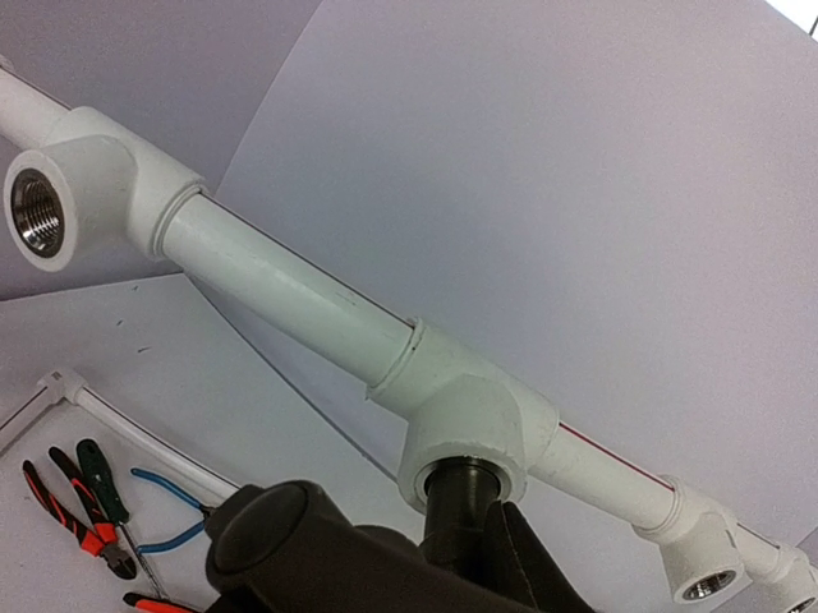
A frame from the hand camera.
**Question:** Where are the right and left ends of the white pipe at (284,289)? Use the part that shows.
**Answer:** (397,360) and (173,215)

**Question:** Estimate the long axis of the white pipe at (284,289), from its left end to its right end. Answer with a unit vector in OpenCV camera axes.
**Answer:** (0.83, 0.54, 0.17)

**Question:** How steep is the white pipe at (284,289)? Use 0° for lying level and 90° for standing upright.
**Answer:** 1 degree.

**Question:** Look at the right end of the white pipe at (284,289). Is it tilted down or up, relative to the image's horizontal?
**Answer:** Down.

